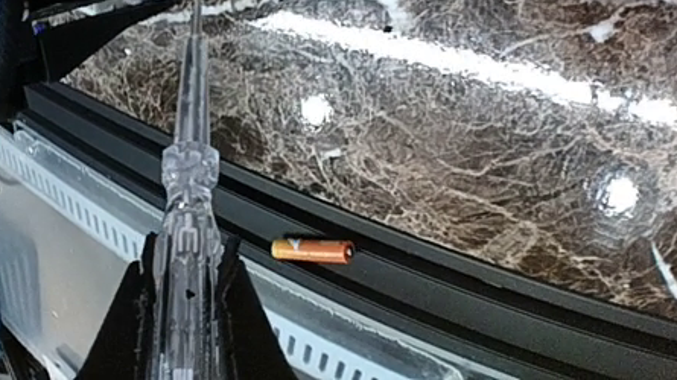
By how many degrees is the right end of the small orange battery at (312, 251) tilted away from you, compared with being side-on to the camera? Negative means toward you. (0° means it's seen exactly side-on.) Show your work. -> Ends: right (353, 252); left (271, 248)
Axis, left to right (right, down, forward): (0.89, -0.01, -0.45)
Result: -29
